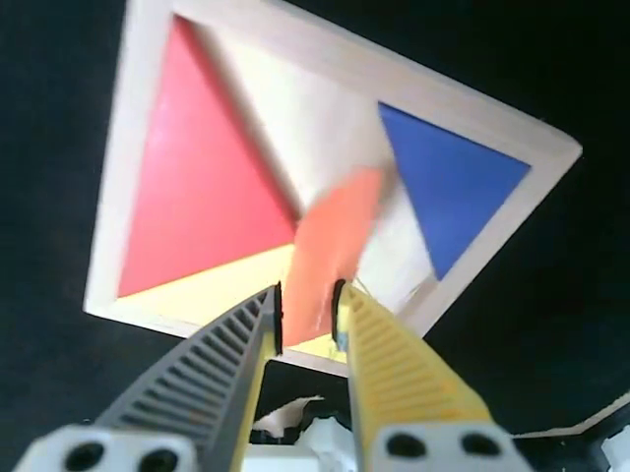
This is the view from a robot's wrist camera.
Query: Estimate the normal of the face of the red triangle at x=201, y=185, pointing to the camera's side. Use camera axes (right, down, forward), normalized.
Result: (-0.02, 0.64, -0.77)
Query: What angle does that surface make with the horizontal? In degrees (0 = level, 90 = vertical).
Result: 1 deg
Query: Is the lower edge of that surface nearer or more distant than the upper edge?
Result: more distant
